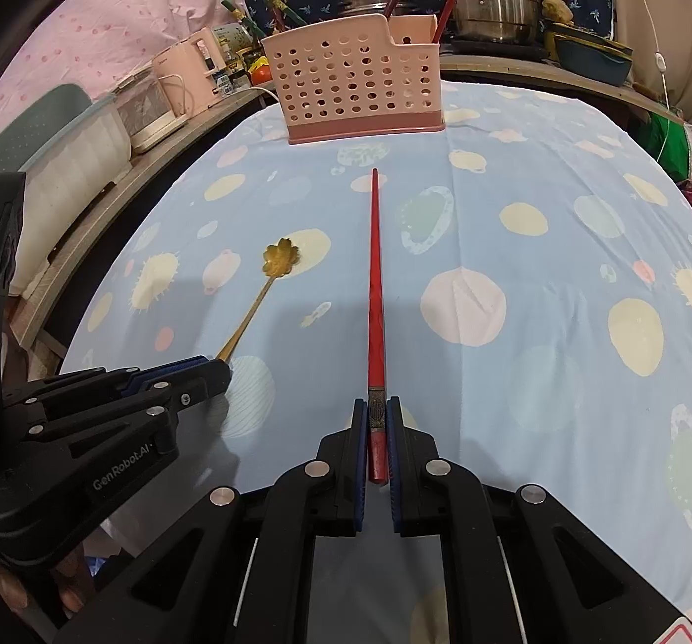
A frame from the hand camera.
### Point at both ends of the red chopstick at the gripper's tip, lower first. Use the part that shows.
(x=378, y=483) and (x=374, y=168)

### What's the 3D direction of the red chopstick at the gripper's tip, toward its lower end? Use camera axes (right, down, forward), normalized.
x=-0.05, y=0.79, z=-0.61

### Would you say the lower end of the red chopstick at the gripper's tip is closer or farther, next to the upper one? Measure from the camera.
closer

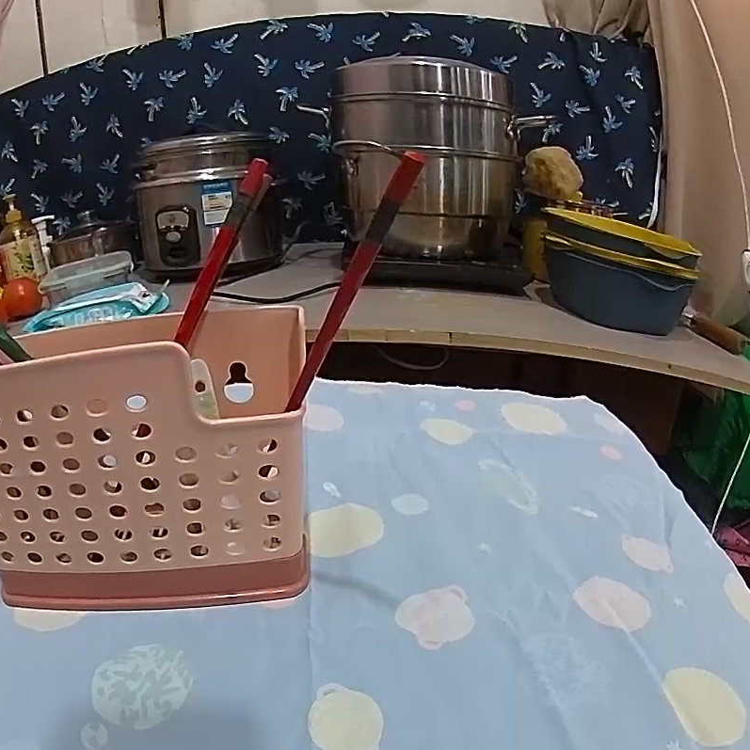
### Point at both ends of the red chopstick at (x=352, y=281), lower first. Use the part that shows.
(x=290, y=413) and (x=417, y=153)

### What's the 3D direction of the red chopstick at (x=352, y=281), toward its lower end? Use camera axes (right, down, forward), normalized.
x=-0.41, y=0.72, z=0.56

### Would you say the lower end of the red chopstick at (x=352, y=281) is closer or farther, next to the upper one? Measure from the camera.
farther

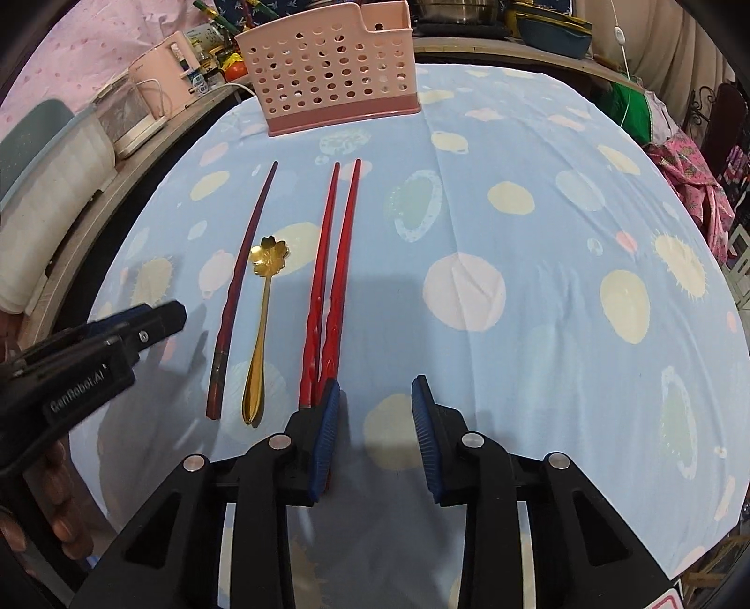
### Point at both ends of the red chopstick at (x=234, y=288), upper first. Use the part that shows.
(x=276, y=161) and (x=213, y=419)

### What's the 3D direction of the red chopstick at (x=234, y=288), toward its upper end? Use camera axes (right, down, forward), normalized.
x=-0.04, y=-0.86, z=0.52

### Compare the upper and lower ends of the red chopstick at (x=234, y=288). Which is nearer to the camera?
lower

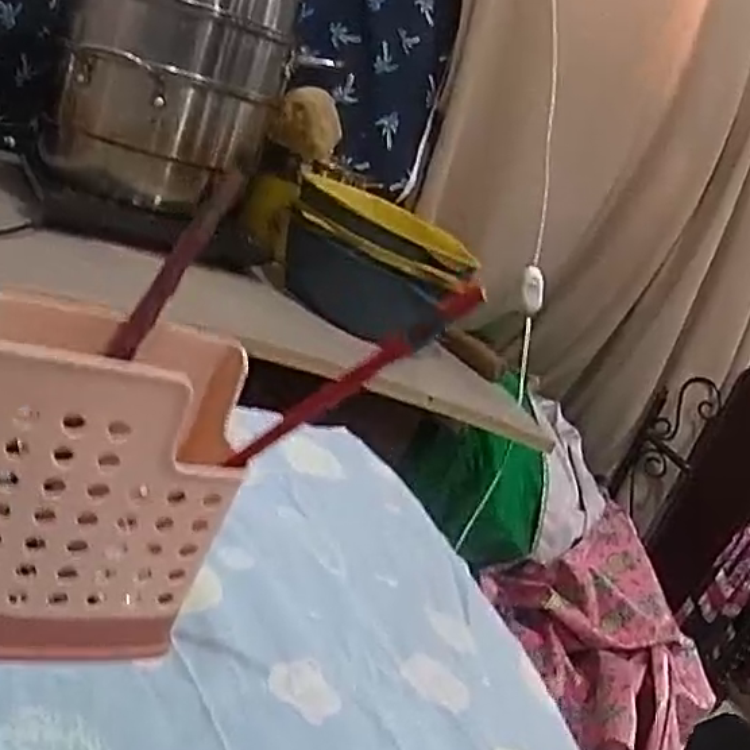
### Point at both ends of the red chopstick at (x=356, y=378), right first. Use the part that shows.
(x=483, y=292) and (x=226, y=466)

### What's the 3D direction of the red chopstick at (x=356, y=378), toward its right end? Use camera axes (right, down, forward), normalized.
x=0.81, y=-0.54, z=-0.25

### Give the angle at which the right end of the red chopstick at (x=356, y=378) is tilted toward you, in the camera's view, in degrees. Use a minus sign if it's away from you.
16

